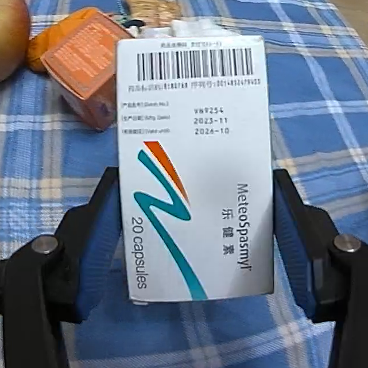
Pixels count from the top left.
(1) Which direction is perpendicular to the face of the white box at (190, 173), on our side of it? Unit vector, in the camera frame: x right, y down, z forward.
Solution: (-0.01, 0.13, -0.99)
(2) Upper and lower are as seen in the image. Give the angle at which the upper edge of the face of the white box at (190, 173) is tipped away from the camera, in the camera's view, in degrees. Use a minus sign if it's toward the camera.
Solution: -6
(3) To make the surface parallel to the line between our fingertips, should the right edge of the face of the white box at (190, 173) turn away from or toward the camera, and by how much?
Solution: turn it 1 degree toward the camera
